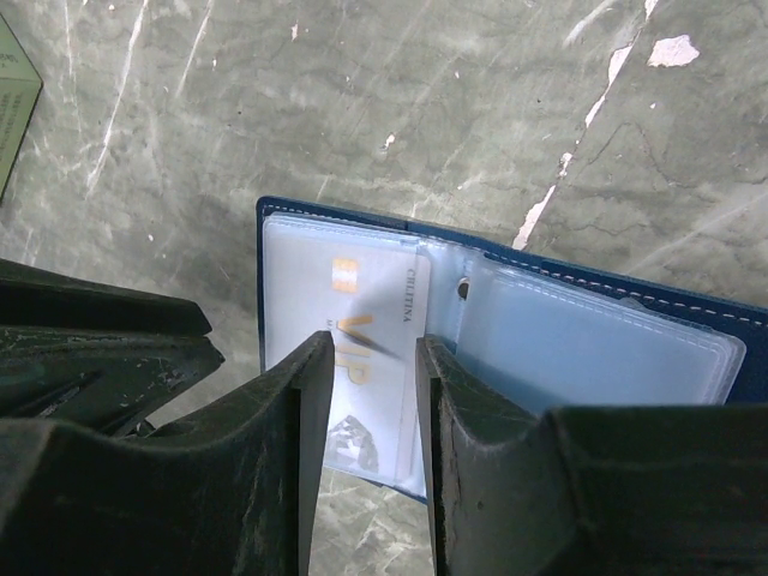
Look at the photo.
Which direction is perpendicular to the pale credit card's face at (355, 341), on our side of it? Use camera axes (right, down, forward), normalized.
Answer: x=-0.36, y=0.32, z=-0.88
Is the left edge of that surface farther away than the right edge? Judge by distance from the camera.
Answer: Yes.
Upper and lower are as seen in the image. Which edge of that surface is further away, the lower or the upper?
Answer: The lower edge.
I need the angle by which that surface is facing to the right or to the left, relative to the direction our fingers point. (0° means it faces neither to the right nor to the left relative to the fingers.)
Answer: To the left by 23°.
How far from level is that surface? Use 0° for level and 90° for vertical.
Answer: 10°.
